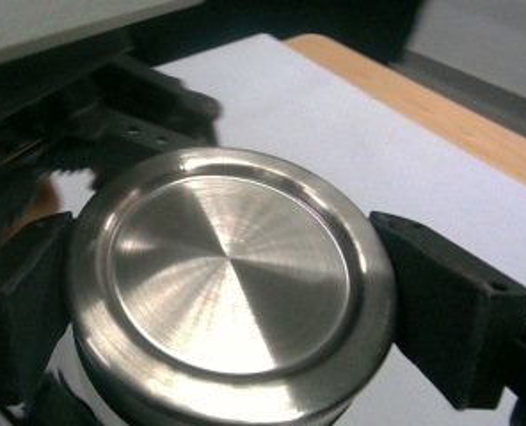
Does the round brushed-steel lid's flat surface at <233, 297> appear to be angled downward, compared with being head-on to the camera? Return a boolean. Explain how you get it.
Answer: Normal (right, down, forward): x=0.23, y=-0.52, z=-0.82
Result: false
